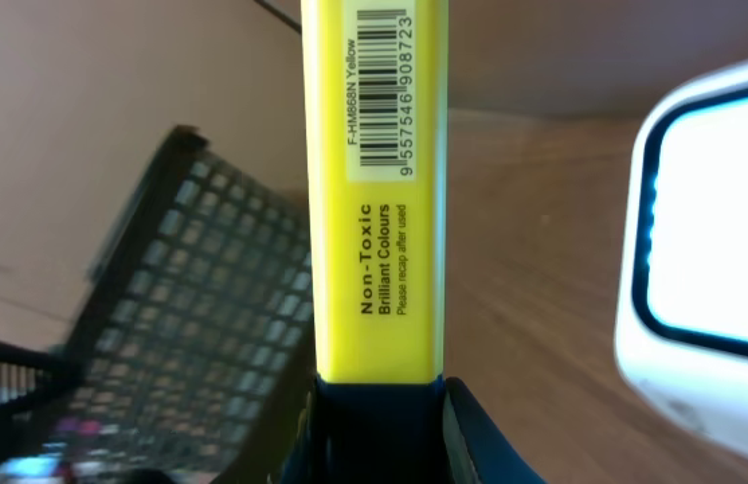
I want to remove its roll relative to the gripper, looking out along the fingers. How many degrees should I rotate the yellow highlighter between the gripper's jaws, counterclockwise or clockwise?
0 degrees

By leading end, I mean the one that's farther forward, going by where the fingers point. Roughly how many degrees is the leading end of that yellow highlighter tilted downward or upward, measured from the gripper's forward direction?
74 degrees upward

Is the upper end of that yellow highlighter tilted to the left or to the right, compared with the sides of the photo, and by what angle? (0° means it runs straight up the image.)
0 degrees

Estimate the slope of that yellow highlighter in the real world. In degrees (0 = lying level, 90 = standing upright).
30 degrees

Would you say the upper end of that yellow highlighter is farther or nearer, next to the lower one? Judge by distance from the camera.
nearer

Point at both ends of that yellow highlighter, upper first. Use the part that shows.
(375, 0) and (374, 482)

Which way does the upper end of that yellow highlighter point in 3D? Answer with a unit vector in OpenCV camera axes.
[0.00, -0.99, -0.15]

